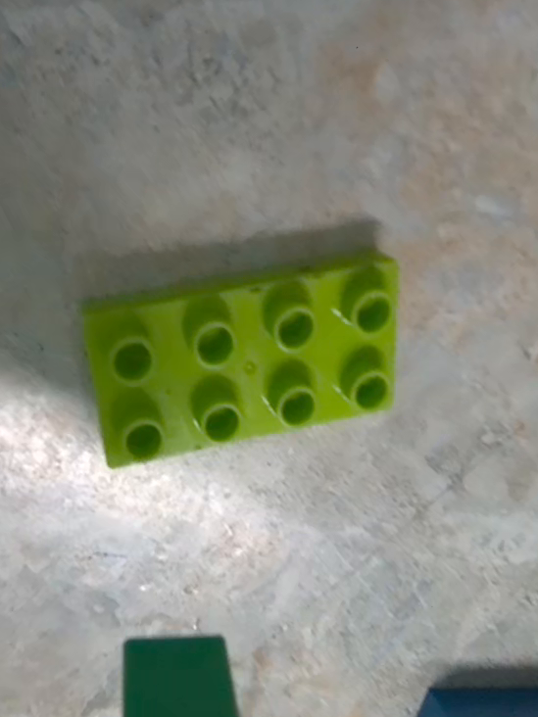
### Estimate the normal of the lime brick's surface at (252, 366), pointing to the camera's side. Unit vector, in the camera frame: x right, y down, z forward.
[0.34, 0.32, -0.88]

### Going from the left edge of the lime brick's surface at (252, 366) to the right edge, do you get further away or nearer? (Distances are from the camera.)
further away

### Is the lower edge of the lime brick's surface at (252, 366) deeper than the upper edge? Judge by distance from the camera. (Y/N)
Y

